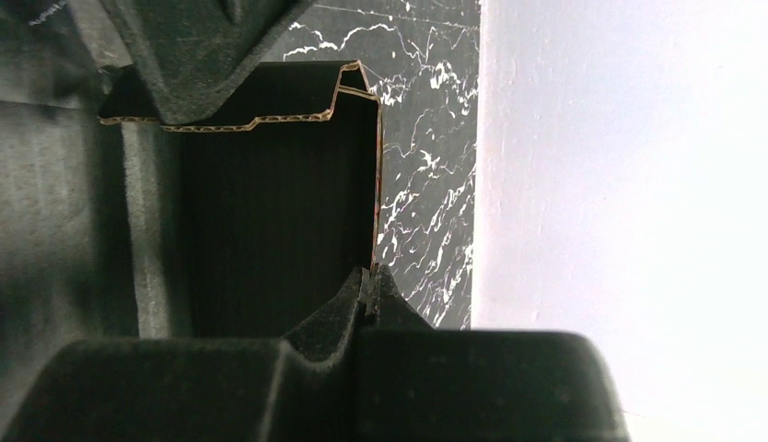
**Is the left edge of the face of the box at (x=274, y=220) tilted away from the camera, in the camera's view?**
yes

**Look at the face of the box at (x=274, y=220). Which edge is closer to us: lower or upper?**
the upper edge

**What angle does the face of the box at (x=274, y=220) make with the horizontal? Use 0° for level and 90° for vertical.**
77 degrees

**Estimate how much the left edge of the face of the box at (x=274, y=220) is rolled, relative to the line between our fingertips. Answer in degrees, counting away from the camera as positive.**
13

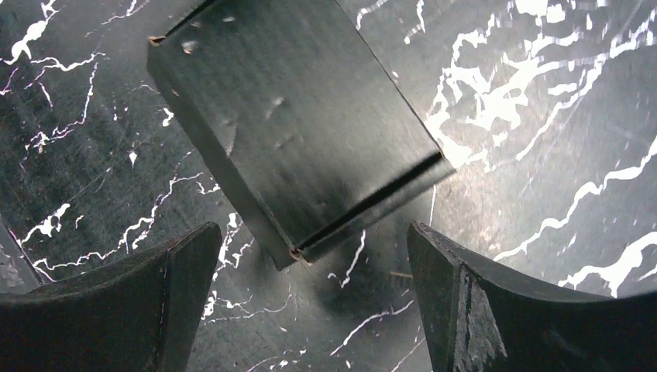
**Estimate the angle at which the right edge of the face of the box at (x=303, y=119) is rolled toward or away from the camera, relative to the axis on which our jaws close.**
toward the camera by 7 degrees

